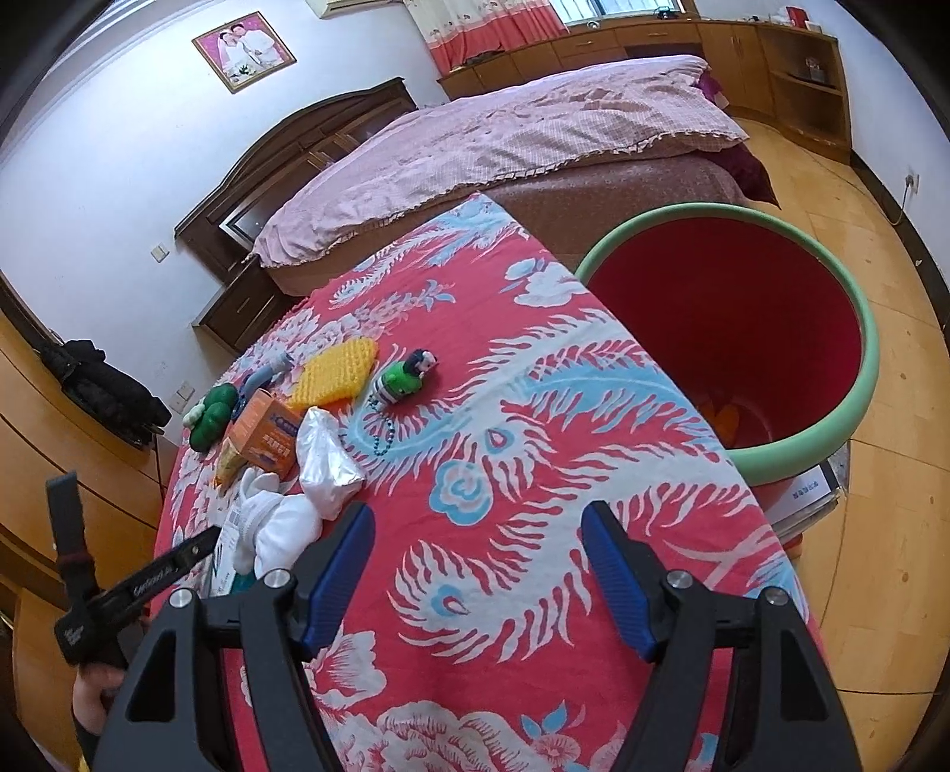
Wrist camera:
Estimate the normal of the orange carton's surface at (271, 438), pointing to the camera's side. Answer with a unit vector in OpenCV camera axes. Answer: (0.73, 0.16, -0.66)
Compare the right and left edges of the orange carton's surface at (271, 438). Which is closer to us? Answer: Left.
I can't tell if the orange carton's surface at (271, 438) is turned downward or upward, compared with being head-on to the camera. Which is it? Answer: Down.
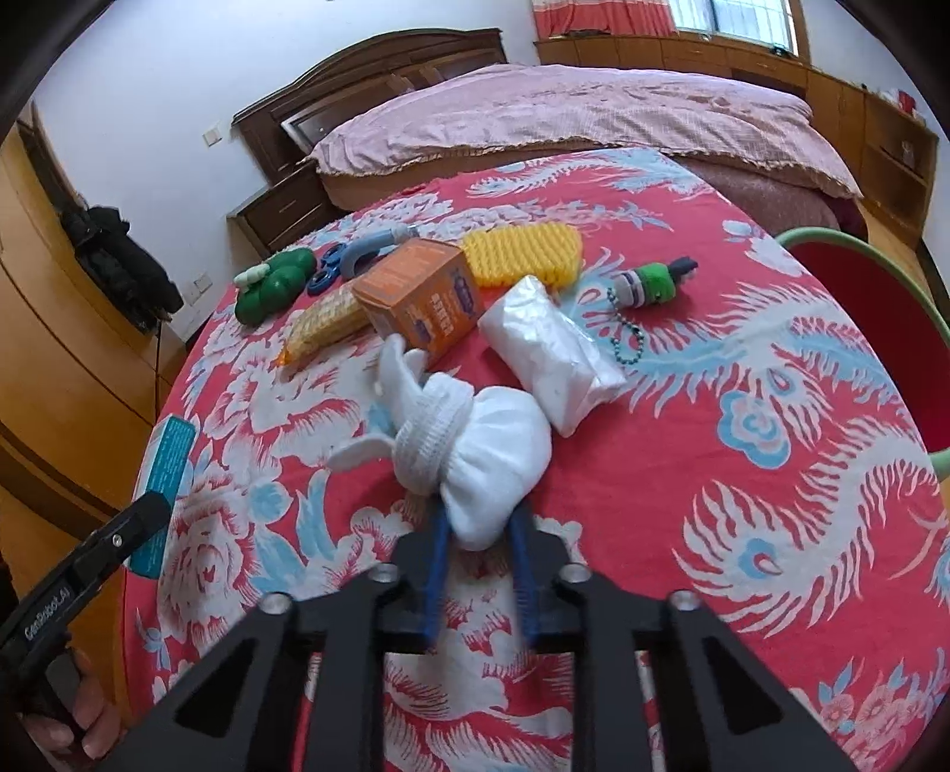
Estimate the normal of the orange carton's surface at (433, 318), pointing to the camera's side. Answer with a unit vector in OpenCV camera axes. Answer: (0.67, 0.40, -0.63)
